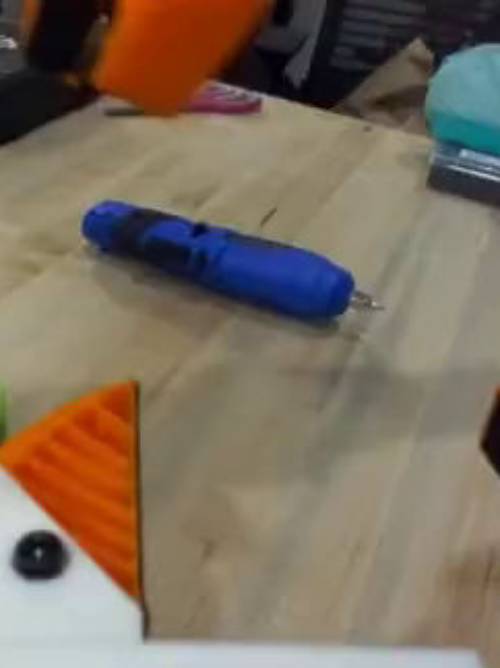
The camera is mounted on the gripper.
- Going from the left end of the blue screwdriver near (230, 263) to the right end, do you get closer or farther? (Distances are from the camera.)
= closer
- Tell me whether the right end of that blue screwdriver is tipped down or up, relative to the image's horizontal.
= down
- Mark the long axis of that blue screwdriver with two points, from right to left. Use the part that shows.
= (380, 311) and (85, 215)
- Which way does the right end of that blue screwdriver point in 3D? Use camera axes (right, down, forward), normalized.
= x=0.92, y=0.33, z=-0.20
